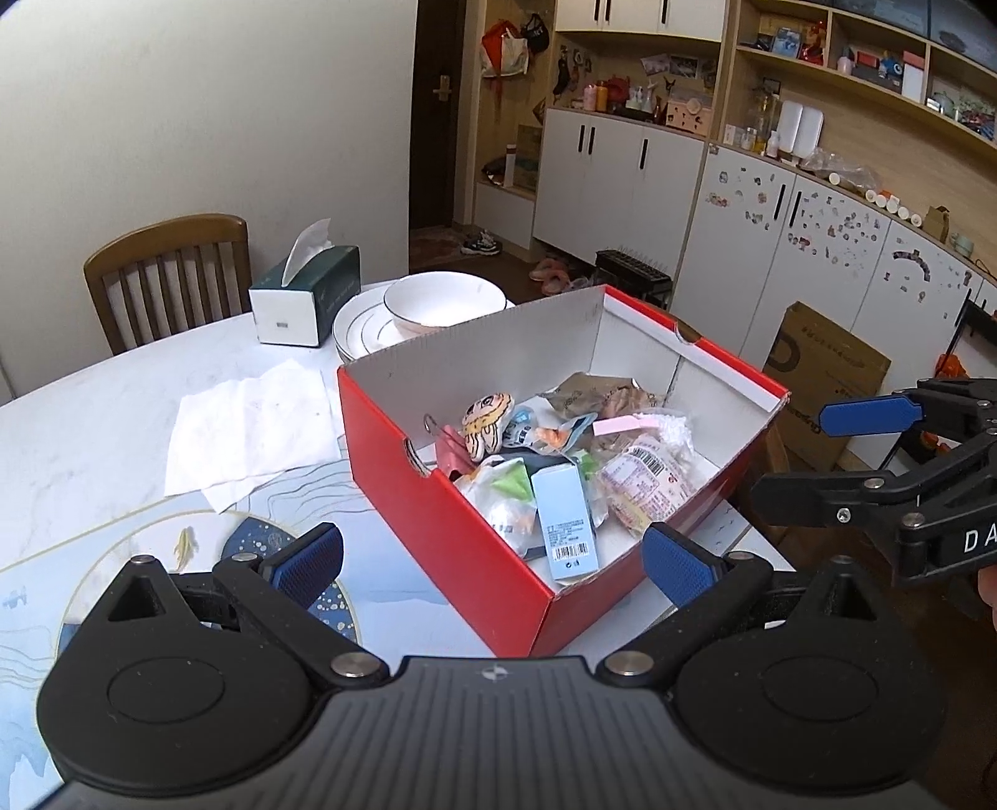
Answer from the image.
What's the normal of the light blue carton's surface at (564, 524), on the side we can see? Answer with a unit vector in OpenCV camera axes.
[-0.22, -0.18, -0.96]
